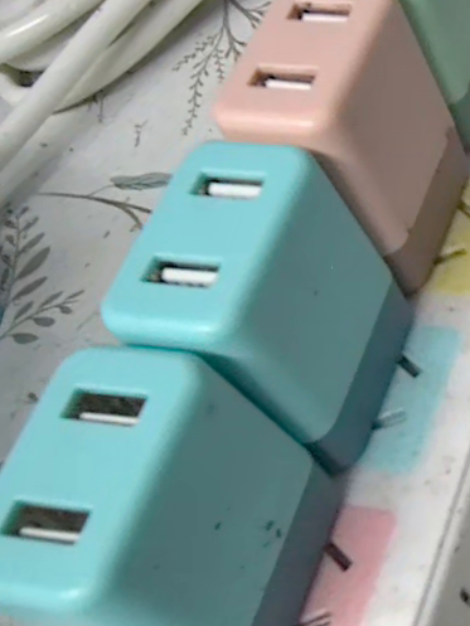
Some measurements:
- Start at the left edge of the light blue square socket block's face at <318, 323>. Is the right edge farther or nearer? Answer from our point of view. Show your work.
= Normal (right, down, forward): [0.77, 0.04, -0.64]
Result: farther
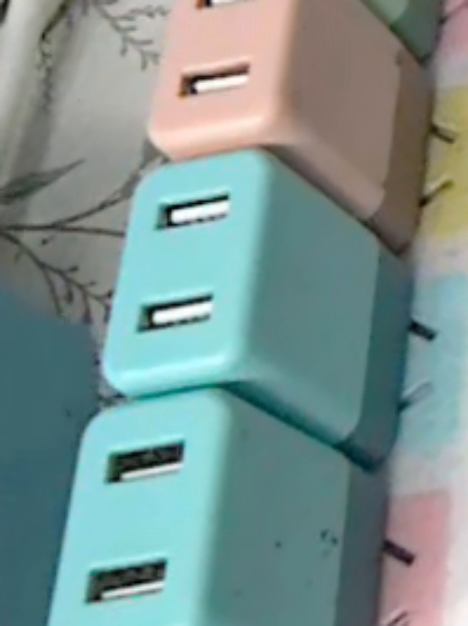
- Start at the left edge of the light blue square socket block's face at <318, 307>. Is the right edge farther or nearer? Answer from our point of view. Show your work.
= Normal (right, down, forward): [0.81, -0.17, -0.57]
Result: farther
